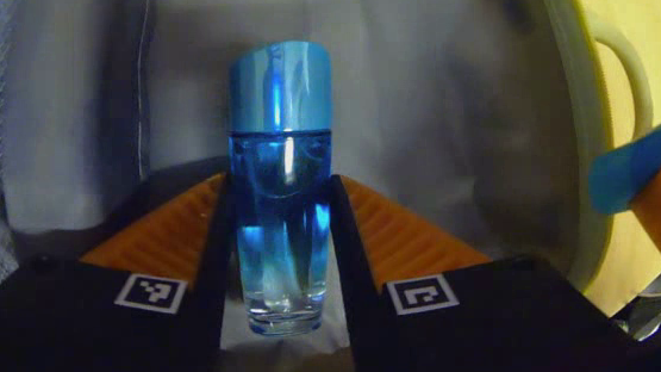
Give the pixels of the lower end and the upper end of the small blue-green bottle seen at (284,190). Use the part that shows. (288,335) and (280,41)
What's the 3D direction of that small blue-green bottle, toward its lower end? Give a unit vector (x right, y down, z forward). (0.02, 0.95, 0.32)
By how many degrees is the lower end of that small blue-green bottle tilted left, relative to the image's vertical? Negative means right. -2
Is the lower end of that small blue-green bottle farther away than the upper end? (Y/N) Y
